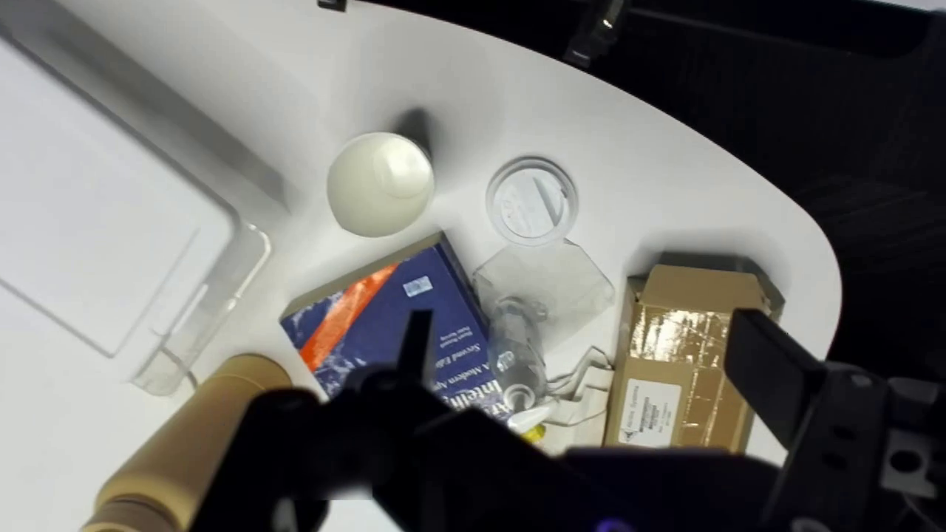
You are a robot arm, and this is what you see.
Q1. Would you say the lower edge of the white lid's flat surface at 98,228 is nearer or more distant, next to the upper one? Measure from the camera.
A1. more distant

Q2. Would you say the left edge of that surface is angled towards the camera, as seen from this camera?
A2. nope

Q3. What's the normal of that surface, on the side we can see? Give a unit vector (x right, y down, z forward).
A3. (-0.11, 0.27, -0.96)

